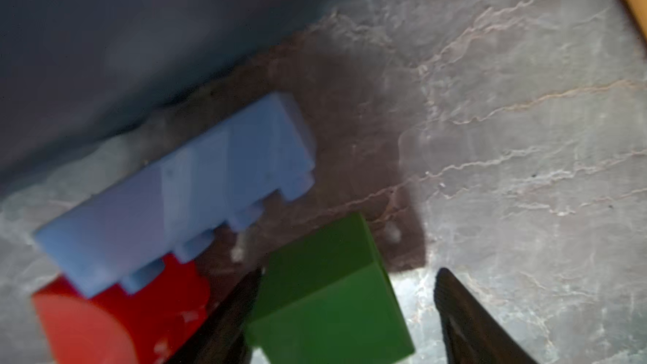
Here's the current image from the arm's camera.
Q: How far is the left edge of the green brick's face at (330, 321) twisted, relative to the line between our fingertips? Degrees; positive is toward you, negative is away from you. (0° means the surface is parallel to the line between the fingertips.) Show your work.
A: Normal (right, down, forward): x=-0.01, y=0.29, z=-0.96
Line between the fingertips: x=1.00, y=0.00, z=-0.09
Result: 4
